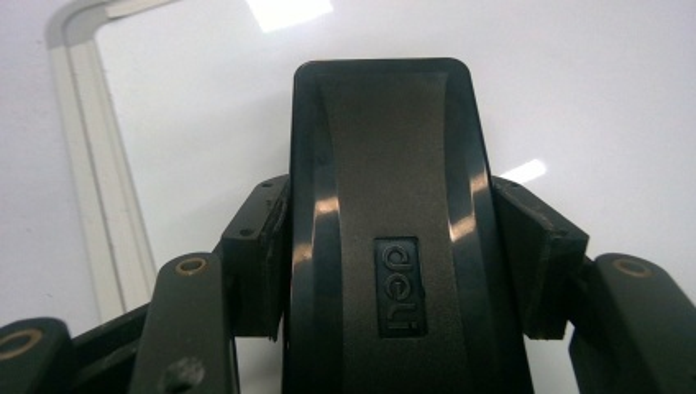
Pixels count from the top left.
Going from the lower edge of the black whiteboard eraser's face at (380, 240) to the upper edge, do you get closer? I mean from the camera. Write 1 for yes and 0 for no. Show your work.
Normal (right, down, forward): x=0.00, y=-0.41, z=-0.91
Result: 0

